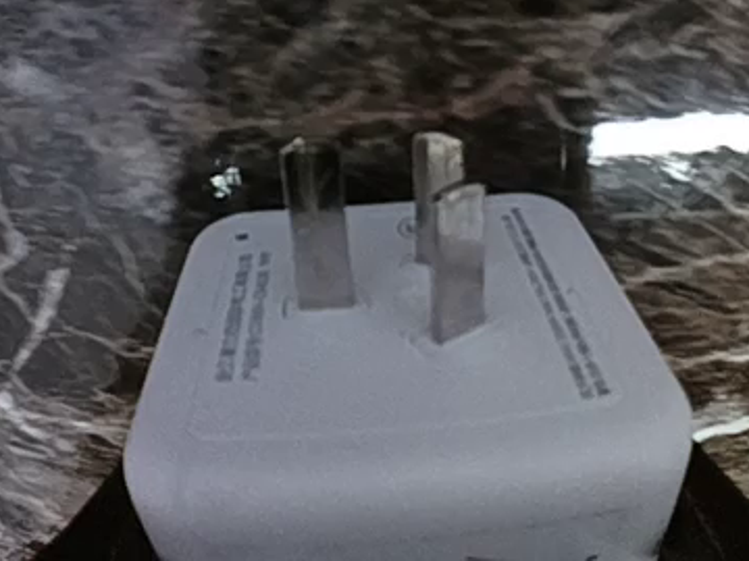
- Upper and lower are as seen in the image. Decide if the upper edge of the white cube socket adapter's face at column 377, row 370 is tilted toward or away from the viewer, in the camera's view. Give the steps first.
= Normal (right, down, forward): [-0.05, -0.80, -0.60]
Result: Away from the viewer.
